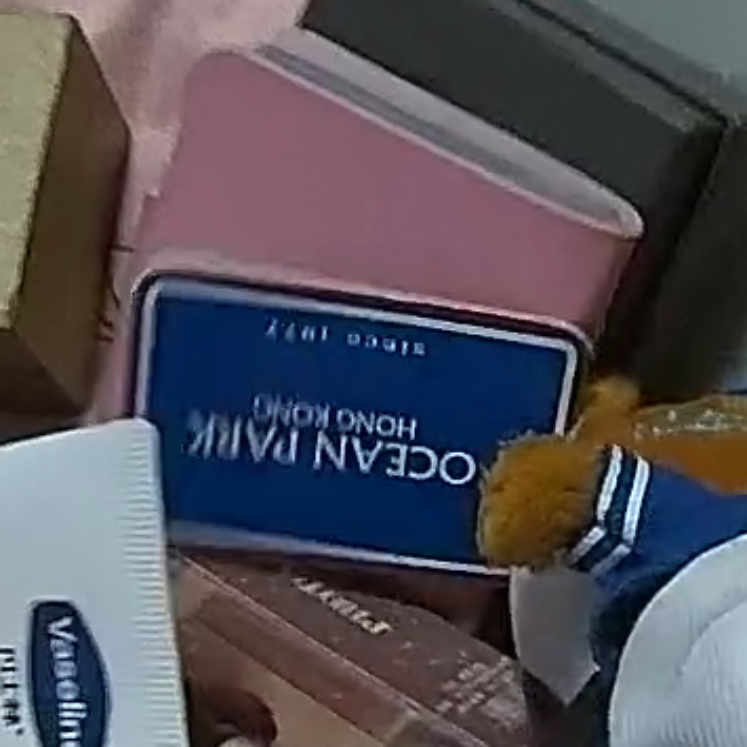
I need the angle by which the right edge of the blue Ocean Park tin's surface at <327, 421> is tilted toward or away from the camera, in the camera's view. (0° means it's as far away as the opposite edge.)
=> away from the camera by 3 deg
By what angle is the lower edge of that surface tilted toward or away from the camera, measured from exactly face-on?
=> away from the camera by 8 deg
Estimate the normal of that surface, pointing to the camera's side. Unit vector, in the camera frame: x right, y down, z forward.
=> (0.07, 0.10, -0.99)
